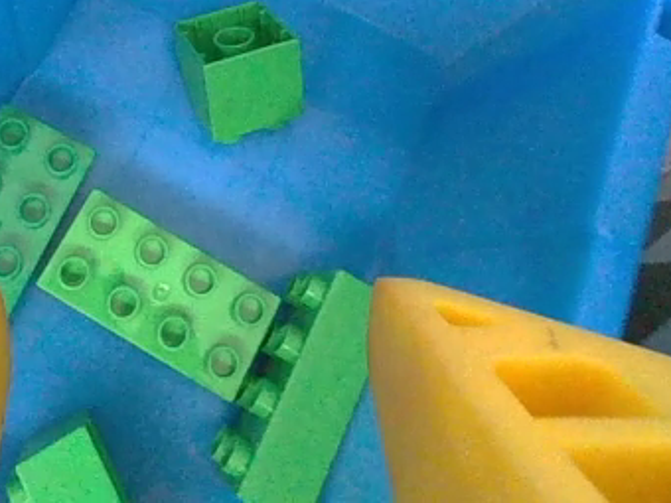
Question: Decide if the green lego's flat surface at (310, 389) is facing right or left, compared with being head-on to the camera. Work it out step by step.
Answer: Normal (right, down, forward): [0.29, -0.07, -0.95]
Result: Right.

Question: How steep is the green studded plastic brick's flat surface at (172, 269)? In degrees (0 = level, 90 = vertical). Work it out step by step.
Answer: Normal (right, down, forward): [0.27, -0.03, -0.96]
Up: [0.33, -0.08, -0.94]
Result: 5 deg.

